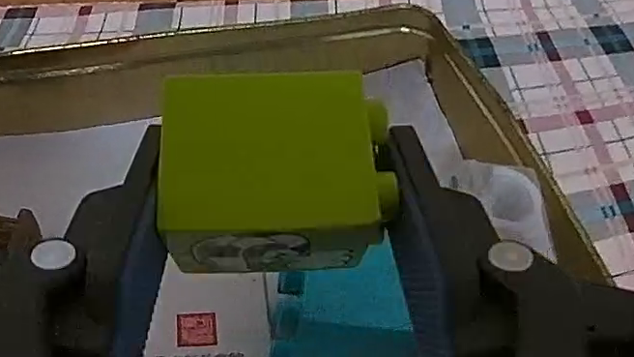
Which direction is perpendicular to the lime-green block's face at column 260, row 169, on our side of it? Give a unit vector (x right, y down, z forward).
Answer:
x=0.08, y=-0.37, z=-0.93
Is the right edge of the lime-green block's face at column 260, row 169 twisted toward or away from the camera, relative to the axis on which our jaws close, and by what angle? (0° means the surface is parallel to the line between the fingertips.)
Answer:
1° away
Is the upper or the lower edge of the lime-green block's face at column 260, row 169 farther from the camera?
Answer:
upper
